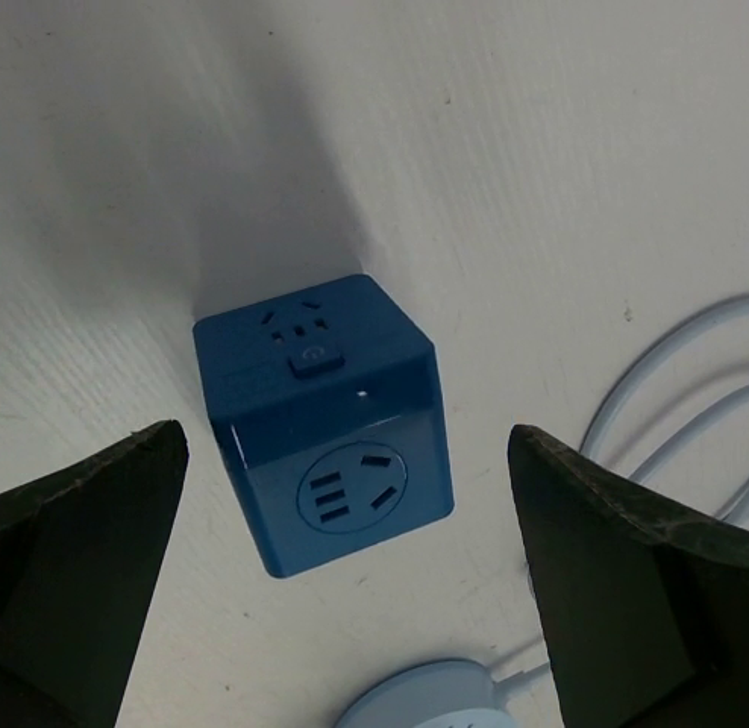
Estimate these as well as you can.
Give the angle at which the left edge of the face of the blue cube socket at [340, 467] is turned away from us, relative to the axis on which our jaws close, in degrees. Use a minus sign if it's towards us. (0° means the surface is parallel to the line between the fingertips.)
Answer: -19
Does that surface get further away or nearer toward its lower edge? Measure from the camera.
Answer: Further away
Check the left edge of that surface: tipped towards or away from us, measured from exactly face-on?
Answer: Towards
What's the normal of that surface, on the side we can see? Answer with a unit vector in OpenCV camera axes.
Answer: (0.33, 0.44, -0.83)
